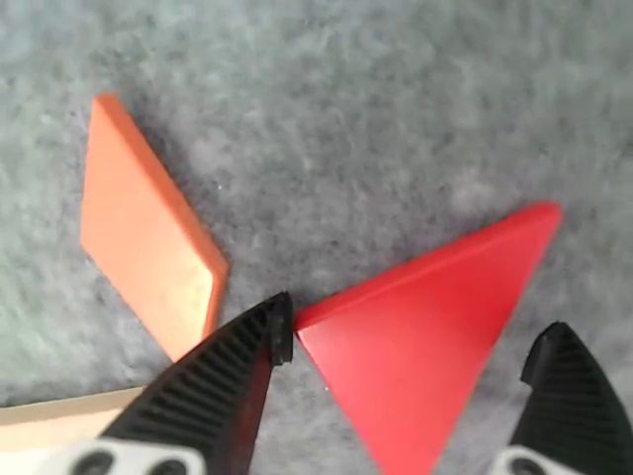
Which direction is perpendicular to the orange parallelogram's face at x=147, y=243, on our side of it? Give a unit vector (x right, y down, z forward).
x=-0.13, y=0.41, z=-0.91
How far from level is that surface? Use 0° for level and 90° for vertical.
5°.
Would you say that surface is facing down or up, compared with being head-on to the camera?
Down.
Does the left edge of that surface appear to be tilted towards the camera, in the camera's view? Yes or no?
No.
